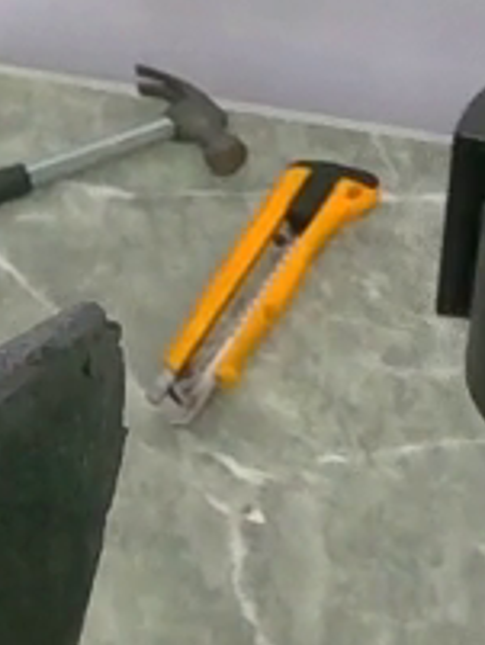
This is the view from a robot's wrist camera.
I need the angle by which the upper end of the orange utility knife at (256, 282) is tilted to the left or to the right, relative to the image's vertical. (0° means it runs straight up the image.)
right by 34°

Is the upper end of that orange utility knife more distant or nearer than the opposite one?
more distant

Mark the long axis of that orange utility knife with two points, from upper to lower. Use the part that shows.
(344, 154) and (166, 415)

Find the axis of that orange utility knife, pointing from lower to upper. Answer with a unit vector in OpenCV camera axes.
x=0.48, y=-0.72, z=0.51

